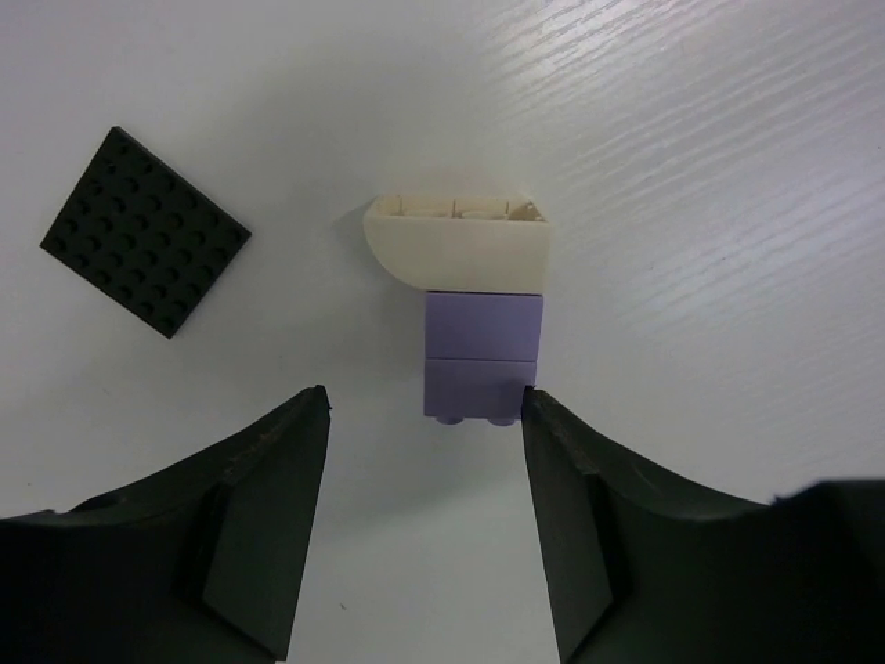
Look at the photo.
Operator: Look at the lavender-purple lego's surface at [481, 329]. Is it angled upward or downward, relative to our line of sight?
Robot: downward
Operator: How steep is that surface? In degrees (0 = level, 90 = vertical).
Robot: 1 deg
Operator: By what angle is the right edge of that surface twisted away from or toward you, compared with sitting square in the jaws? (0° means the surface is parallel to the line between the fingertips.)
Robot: 2 deg toward me
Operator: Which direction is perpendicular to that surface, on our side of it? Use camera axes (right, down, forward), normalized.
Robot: [-0.03, 0.41, -0.91]
